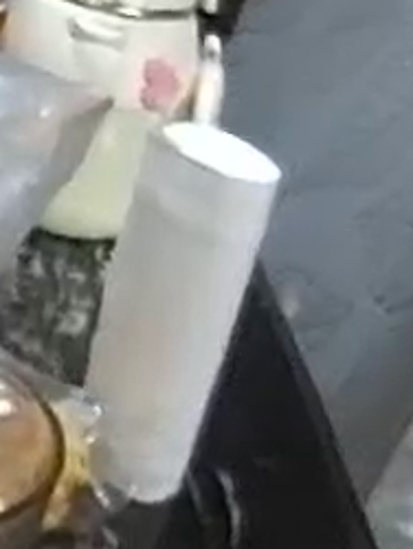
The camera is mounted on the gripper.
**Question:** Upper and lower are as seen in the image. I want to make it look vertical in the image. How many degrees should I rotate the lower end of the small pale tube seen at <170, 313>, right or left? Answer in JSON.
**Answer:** {"turn": "right", "degrees": 13}

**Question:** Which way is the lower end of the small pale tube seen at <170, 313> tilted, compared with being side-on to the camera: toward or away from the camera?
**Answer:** Away

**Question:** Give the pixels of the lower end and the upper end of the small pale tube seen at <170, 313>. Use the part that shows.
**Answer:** <123, 499> and <211, 125>

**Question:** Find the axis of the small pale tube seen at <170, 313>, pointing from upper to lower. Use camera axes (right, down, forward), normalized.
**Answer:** (-0.22, 0.89, 0.40)

